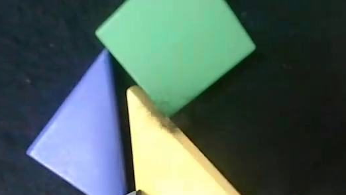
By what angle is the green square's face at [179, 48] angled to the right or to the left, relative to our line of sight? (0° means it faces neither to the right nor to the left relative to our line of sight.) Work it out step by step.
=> Normal (right, down, forward): x=0.06, y=0.22, z=-0.97
Result: 4° to the right
